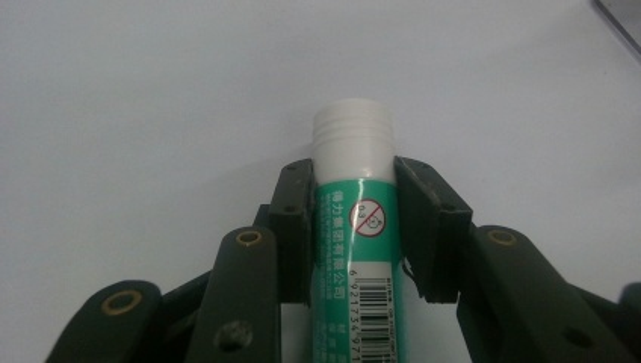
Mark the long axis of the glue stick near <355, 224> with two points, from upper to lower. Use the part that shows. <349, 99> and <360, 362>
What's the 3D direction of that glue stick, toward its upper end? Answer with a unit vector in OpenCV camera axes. (-0.01, -0.96, 0.28)
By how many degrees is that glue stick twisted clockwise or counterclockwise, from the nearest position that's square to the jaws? counterclockwise by 1°
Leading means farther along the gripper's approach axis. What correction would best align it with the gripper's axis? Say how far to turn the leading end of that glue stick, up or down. turn it down by 56°
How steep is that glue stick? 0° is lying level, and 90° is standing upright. 3°
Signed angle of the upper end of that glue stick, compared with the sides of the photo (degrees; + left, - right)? 2
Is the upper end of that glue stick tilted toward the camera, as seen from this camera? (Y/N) N
